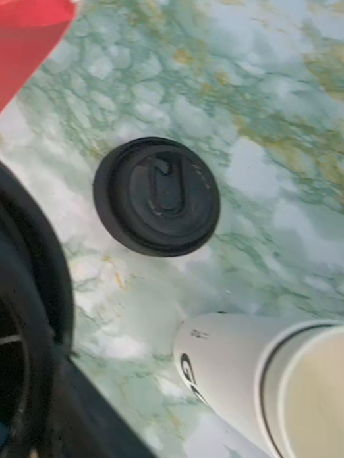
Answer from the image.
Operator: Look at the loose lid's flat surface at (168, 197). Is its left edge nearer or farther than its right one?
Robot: nearer
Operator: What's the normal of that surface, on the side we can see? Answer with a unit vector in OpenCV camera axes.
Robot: [0.48, 0.03, -0.88]
